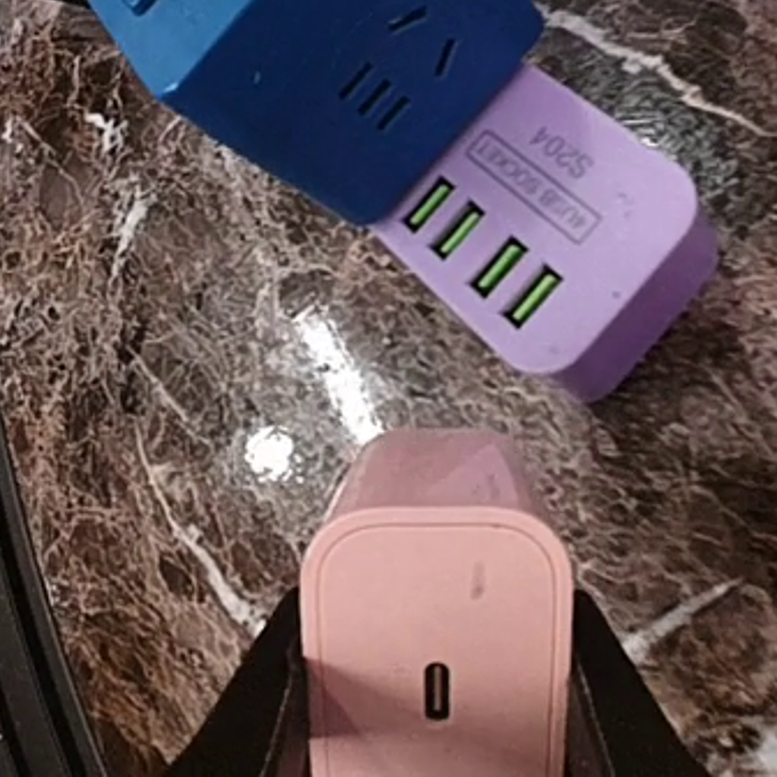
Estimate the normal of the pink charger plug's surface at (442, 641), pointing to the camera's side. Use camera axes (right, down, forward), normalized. (-0.10, 0.06, -0.99)
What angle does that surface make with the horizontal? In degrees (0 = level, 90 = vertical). 26°
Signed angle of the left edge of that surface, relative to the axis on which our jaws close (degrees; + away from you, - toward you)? 2
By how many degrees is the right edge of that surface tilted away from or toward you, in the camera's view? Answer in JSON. {"direction": "toward", "degrees": 2}
